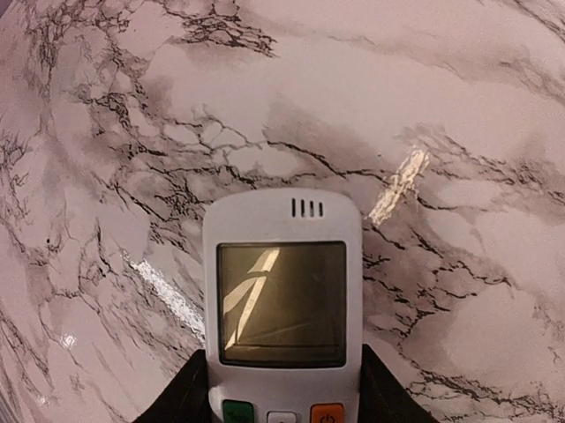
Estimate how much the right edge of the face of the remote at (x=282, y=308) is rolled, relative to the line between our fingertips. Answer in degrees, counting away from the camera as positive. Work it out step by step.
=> Normal (right, down, forward): (-0.10, -0.13, -0.99)
Line between the fingertips: (1.00, -0.01, 0.02)
Result: -7
